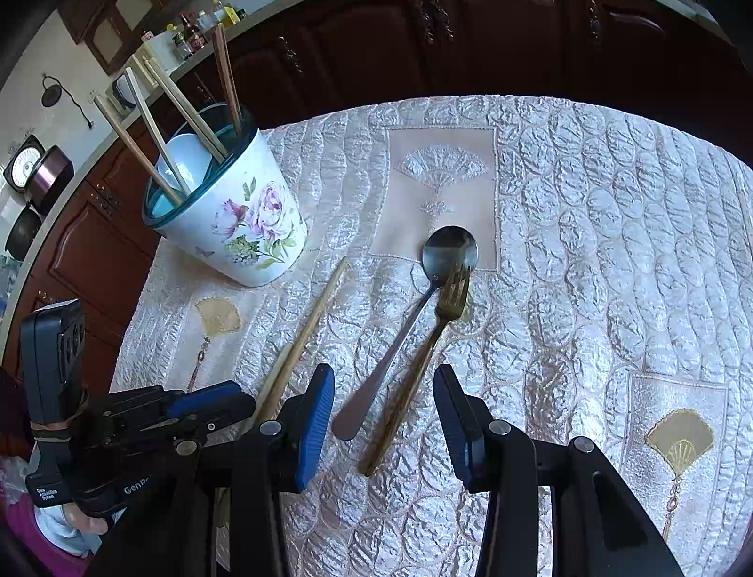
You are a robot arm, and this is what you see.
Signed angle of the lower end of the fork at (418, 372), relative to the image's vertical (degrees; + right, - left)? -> -26
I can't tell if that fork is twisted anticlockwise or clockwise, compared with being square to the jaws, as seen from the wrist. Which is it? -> Clockwise
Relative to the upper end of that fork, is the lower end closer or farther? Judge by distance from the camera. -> Closer
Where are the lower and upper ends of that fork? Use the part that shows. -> (364, 475) and (465, 266)
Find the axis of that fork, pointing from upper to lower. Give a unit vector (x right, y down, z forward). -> x=-0.46, y=0.81, z=-0.35
